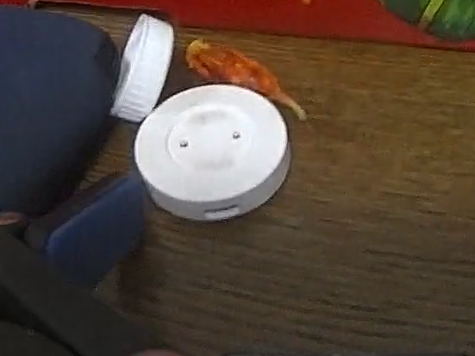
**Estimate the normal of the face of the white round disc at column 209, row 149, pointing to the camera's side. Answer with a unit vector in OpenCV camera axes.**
x=-0.13, y=-0.56, z=-0.82

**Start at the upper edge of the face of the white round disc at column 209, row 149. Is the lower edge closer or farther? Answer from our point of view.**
closer

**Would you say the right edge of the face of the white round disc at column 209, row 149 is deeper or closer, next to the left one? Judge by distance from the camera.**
closer

